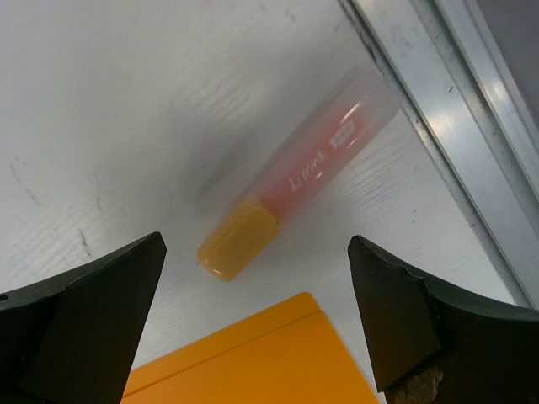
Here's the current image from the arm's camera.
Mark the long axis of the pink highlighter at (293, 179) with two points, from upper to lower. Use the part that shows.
(383, 79) and (210, 272)
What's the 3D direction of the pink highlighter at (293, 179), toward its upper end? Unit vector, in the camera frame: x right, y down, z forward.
[0.66, -0.74, -0.13]
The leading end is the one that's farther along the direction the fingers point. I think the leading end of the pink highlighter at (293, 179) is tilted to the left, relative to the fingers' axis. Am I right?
no
